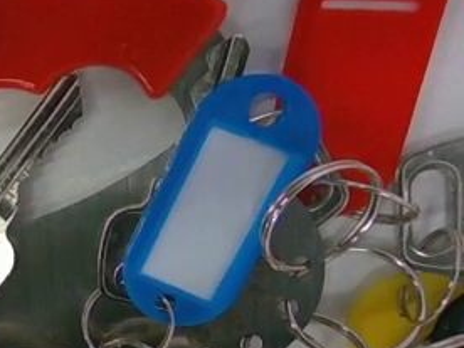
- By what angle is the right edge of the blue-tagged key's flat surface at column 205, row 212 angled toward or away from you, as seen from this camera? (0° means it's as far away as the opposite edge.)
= Away by 7 deg.
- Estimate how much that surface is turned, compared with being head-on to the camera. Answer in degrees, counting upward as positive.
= -9
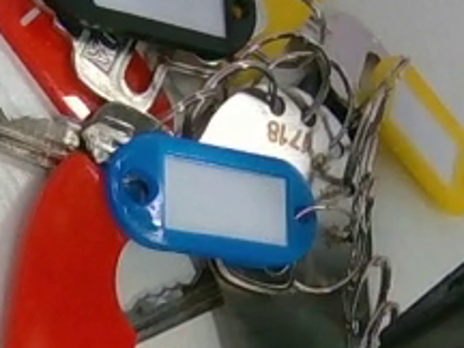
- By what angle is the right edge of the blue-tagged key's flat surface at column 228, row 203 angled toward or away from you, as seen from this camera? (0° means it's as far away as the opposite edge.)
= Away by 36 deg.
